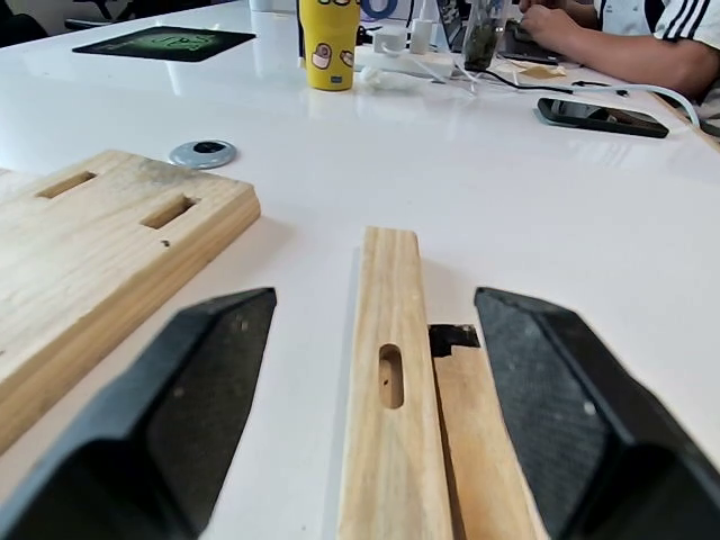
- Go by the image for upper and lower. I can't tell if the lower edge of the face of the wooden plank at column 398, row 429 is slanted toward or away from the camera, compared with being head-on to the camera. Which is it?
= toward the camera
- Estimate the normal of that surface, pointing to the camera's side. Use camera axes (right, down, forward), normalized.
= (0.04, -0.74, -0.67)
